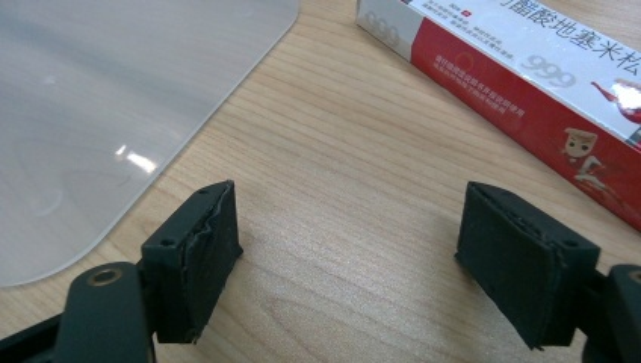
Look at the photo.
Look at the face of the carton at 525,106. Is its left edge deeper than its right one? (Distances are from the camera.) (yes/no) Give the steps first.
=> Normal (right, down, forward): (-0.78, 0.50, -0.37)
Result: yes
